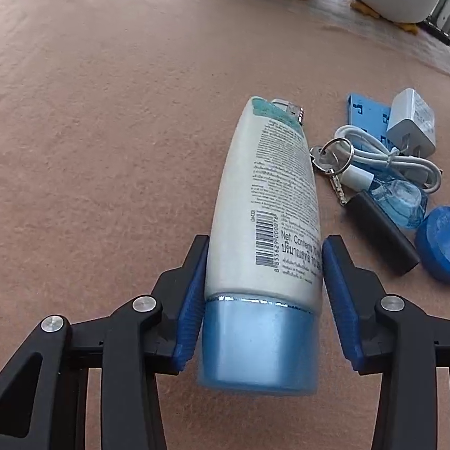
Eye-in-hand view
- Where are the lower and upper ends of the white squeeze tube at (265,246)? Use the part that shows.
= (253,393) and (276,98)
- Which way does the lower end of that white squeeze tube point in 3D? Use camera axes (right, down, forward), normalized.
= [-0.14, 0.84, -0.52]
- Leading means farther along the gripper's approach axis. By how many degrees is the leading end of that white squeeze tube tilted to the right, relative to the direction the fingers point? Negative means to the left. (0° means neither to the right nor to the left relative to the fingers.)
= 4
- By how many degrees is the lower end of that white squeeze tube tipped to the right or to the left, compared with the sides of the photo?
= left by 4 degrees
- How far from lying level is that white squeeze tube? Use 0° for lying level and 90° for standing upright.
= 4 degrees
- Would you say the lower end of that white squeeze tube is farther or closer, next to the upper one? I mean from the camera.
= closer
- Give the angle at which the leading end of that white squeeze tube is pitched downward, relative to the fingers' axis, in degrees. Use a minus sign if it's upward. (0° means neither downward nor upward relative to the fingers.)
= -31
